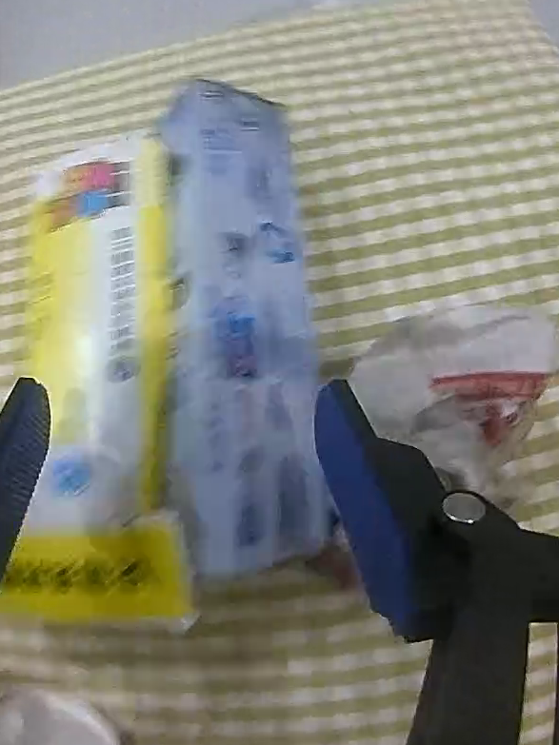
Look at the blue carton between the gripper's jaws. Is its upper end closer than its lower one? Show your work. Ends: upper <224, 78>; lower <252, 576>
Axis, lower to upper (right, down, forward): x=-0.08, y=-0.94, z=0.33
Result: no
